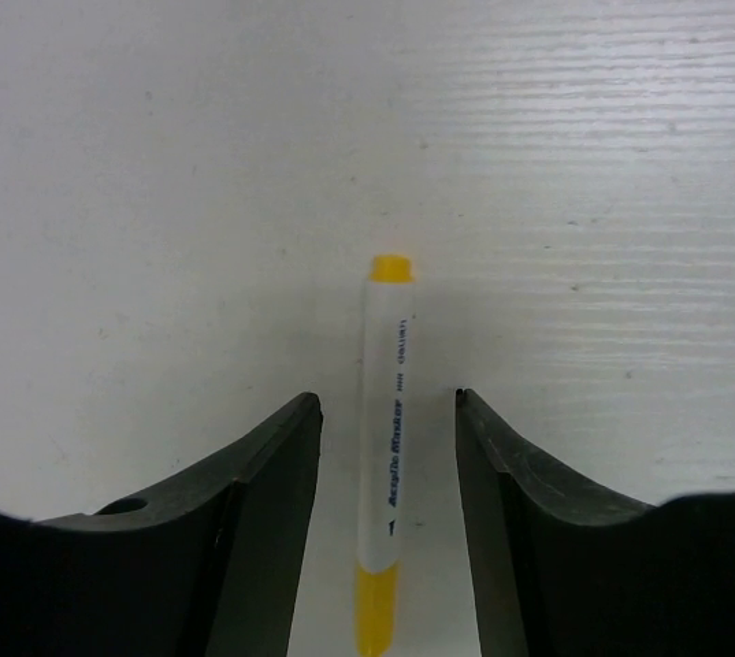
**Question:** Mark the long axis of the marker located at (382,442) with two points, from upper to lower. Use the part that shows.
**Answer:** (390,255) and (374,656)

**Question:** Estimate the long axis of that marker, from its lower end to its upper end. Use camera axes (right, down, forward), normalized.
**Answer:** [0.03, -0.98, -0.19]

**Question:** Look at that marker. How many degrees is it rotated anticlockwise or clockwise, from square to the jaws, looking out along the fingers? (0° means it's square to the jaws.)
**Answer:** clockwise by 4°

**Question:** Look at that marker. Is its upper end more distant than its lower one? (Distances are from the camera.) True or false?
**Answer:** false

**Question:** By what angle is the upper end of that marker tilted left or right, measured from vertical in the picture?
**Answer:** right by 2°

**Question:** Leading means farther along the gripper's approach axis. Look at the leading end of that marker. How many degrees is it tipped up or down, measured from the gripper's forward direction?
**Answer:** up by 51°

